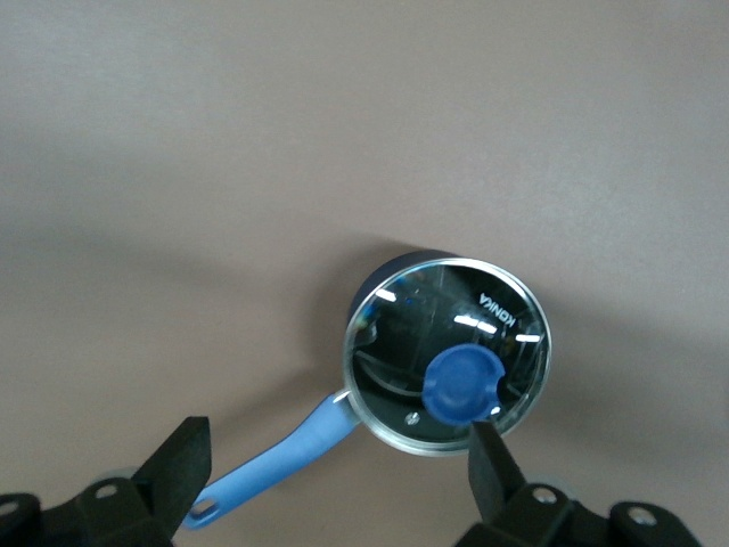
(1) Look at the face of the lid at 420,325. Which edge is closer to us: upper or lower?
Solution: upper
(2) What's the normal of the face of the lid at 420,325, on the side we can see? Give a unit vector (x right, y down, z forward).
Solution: (-0.01, 0.16, -0.99)
